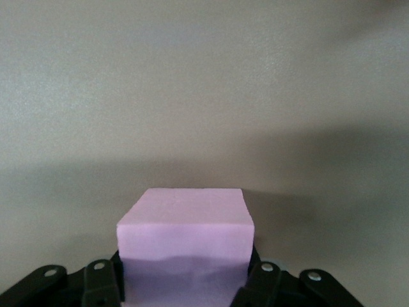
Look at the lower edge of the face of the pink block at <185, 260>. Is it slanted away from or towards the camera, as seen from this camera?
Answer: Away.
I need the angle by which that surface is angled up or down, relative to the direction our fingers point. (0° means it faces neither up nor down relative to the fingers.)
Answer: Down by 8°.
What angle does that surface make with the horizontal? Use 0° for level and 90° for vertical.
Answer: 5°.
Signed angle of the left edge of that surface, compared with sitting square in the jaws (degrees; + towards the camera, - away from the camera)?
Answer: 1
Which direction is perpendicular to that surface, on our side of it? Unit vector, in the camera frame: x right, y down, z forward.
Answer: [0.00, 0.21, -0.98]
